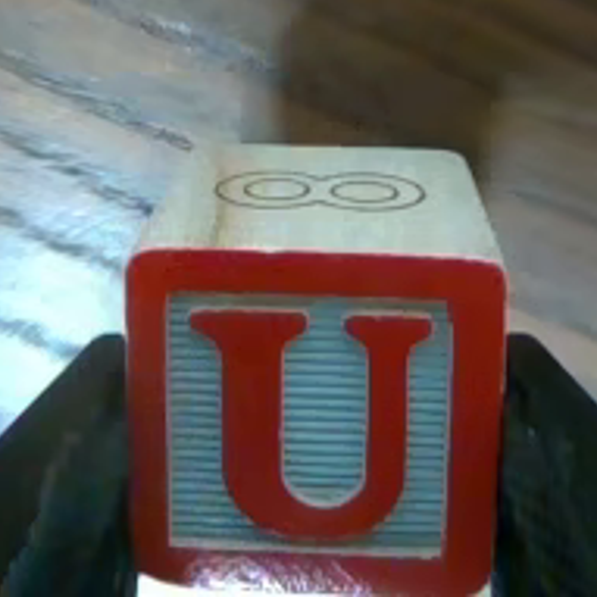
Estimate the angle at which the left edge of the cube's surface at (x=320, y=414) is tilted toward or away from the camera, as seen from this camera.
1° away from the camera

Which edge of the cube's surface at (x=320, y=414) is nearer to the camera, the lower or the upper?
the upper edge

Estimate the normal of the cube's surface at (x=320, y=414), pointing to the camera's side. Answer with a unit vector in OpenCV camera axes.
x=-0.03, y=0.31, z=-0.95

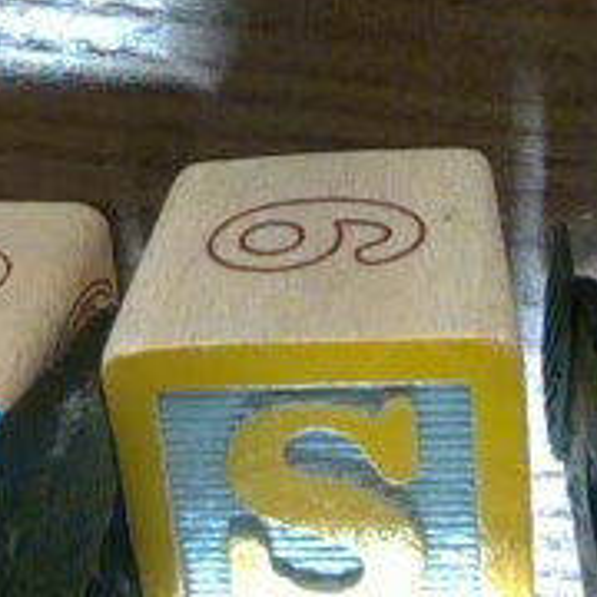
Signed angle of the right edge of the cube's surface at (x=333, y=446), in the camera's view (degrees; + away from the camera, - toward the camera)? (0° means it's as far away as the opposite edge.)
-2

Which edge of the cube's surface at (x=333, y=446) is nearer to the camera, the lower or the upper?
the upper edge

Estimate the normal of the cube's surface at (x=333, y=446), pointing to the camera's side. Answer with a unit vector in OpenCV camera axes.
x=-0.06, y=0.50, z=-0.86

